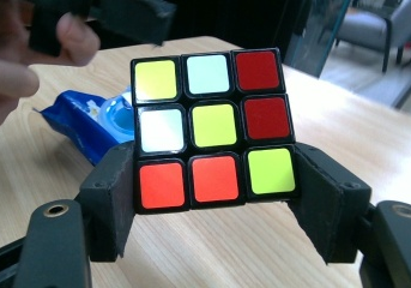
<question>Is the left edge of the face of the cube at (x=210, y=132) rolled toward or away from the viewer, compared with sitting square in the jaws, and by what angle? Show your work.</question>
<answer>Normal (right, down, forward): x=0.01, y=-0.28, z=-0.96
Line between the fingertips: x=1.00, y=0.01, z=0.06
Result: away by 3 degrees</answer>
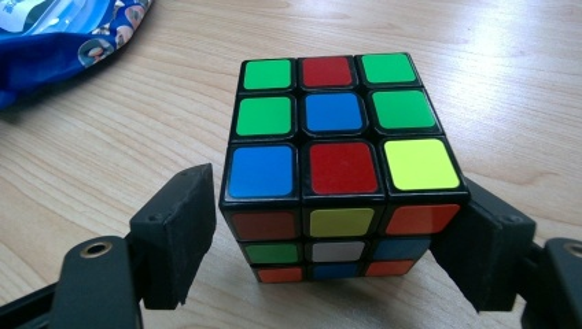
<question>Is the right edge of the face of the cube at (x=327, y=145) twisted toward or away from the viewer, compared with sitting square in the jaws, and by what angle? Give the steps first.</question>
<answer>Normal (right, down, forward): x=-0.02, y=-0.58, z=-0.81
Line between the fingertips: x=1.00, y=0.01, z=0.01
Result: toward by 2 degrees</answer>
